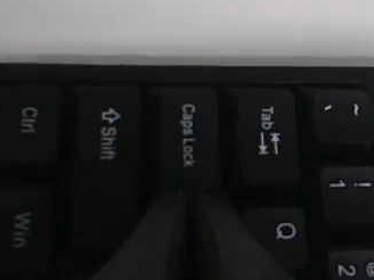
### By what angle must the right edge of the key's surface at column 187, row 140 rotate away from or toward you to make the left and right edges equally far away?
Turn it 6 degrees toward me

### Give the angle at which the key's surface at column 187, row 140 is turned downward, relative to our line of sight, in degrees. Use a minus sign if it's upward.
-14

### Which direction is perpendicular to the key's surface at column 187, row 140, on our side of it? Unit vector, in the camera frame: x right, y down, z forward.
(0.10, -0.25, -0.96)

